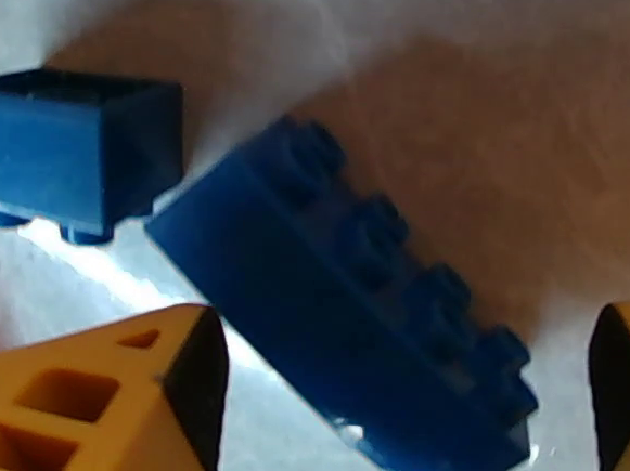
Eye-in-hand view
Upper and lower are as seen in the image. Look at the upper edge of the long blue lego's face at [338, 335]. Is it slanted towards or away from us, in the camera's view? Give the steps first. Normal (right, down, forward): (-0.15, 0.30, -0.94)
Result: towards us
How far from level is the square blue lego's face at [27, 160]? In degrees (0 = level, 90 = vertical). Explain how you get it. Normal (right, down, forward): (-0.19, 0.32, -0.93)
Up: (-0.20, 0.35, -0.91)
Result: 2 deg
